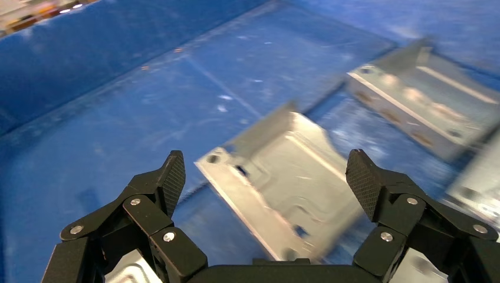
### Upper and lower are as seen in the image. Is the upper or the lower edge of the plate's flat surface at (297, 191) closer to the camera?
the lower edge

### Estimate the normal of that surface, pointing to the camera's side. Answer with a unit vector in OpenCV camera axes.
[-0.13, -0.62, -0.77]

